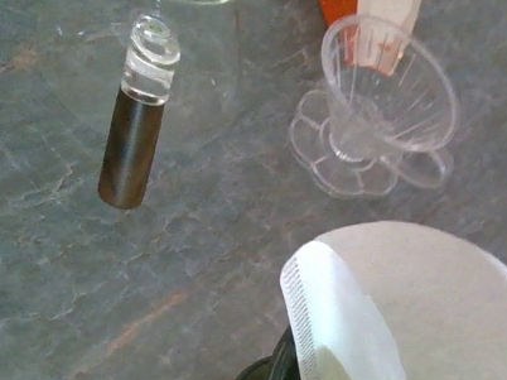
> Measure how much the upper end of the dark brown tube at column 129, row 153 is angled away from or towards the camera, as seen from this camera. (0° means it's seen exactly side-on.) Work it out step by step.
Ends: upper column 140, row 96; lower column 119, row 209
Axis, lower to upper (right, down, forward): x=0.31, y=-0.84, z=-0.45
Result: Towards the camera by 27°
